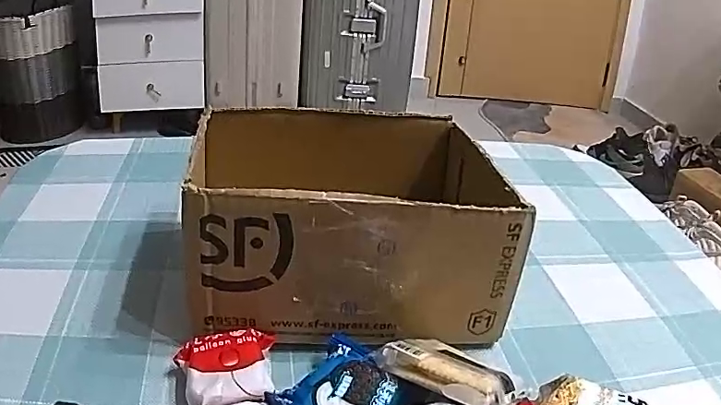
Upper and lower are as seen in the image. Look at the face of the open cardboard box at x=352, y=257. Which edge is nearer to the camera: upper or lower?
Upper.
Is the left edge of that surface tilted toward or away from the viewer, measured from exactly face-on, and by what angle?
6 deg toward.
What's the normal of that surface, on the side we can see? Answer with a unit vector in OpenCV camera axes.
x=0.10, y=0.45, z=-0.88
